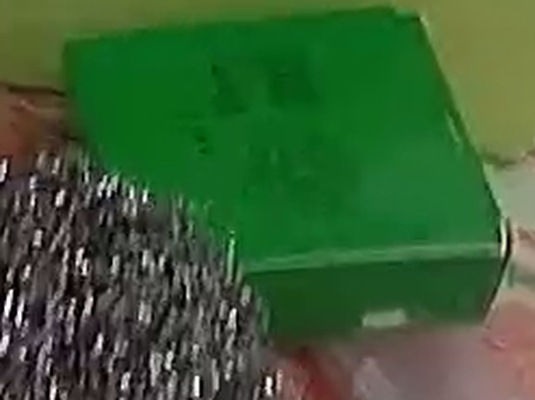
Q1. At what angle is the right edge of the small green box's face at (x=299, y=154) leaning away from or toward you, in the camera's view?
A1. away by 4 degrees

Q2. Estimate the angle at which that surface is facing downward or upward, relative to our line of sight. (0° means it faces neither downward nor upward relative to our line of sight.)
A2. up by 46 degrees

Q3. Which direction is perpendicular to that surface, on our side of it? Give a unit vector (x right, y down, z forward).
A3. (0.04, -0.70, -0.71)

